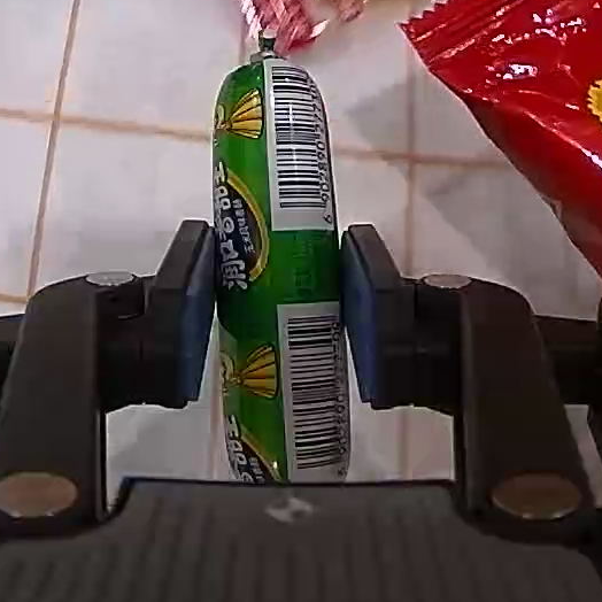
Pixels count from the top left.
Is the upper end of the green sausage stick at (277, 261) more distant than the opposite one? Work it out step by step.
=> Ends: upper (263, 36); lower (293, 485)
Axis, lower to upper (right, down, forward): x=-0.07, y=-0.99, z=0.10
Result: Yes
